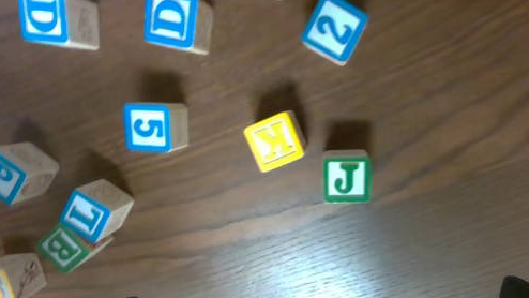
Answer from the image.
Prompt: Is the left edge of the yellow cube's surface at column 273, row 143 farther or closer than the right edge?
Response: Farther

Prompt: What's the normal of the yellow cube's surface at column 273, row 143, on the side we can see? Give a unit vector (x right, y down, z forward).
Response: x=-0.21, y=0.14, z=-0.97

